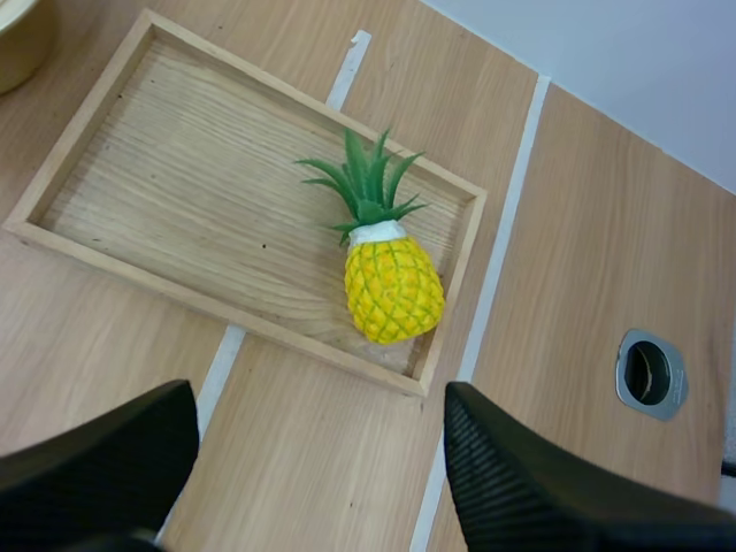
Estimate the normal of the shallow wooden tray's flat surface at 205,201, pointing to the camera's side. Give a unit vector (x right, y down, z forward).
x=0.32, y=-0.17, z=-0.93
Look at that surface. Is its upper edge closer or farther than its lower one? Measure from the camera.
Farther.
